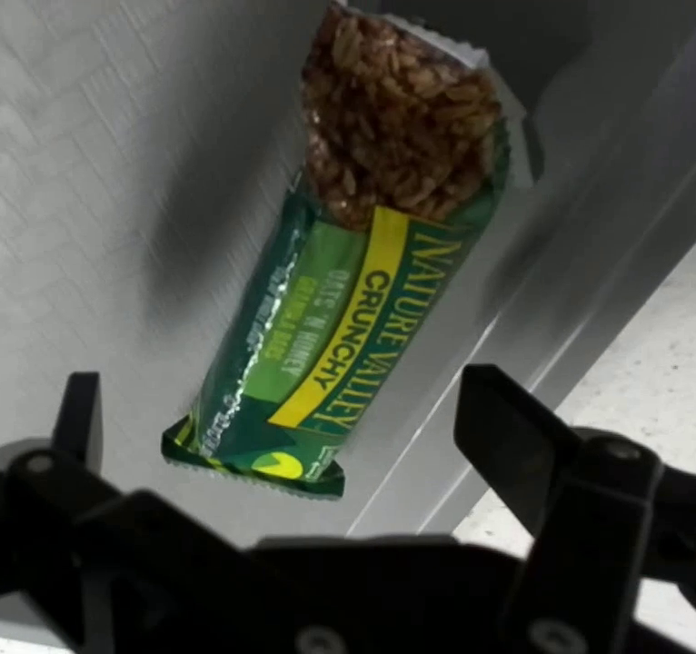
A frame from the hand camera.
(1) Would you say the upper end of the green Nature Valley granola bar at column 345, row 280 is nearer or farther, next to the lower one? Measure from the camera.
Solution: nearer
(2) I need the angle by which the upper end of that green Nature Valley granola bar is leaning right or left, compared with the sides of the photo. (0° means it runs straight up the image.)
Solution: right by 26 degrees
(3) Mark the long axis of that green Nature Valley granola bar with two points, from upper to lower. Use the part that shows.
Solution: column 463, row 39 and column 240, row 494
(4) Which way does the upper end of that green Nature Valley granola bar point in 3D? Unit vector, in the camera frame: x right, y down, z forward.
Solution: x=0.39, y=-0.79, z=-0.47
